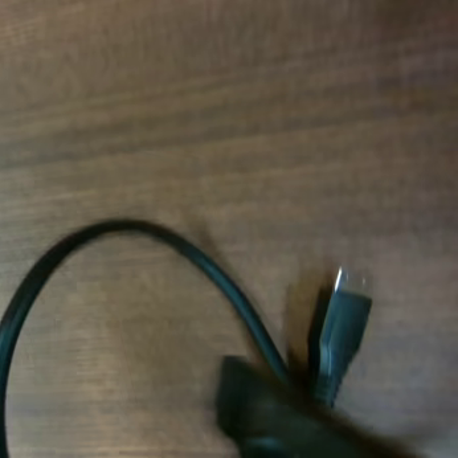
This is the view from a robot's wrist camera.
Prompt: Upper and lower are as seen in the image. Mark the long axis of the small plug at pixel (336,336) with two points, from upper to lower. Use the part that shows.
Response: (355,272) and (316,401)

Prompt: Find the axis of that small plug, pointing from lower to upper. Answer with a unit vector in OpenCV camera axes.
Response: x=0.28, y=-0.94, z=0.18

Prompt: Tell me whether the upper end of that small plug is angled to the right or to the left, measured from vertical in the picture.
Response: to the right

